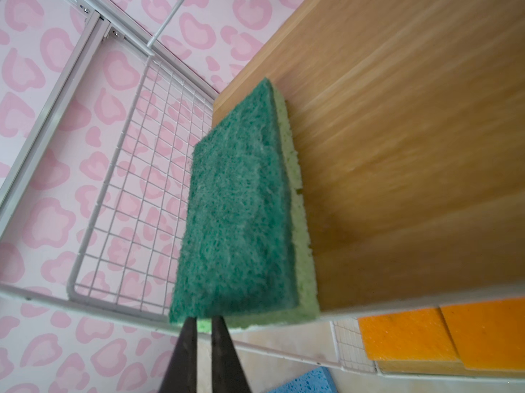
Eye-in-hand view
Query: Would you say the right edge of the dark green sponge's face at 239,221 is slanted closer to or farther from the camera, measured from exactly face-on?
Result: Closer to the camera
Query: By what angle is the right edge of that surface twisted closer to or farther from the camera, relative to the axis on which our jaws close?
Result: 50 deg closer to the camera
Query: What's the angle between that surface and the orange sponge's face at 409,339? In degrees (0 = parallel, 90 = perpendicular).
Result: 4 deg
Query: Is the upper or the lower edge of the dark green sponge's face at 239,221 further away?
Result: The upper edge
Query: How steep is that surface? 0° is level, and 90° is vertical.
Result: 4 deg
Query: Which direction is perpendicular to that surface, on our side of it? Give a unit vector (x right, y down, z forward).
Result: x=-0.62, y=-0.39, z=-0.68
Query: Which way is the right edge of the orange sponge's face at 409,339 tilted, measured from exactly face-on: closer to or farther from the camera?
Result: Closer to the camera
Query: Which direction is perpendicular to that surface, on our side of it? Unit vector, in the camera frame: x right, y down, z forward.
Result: x=-0.62, y=-0.33, z=-0.71
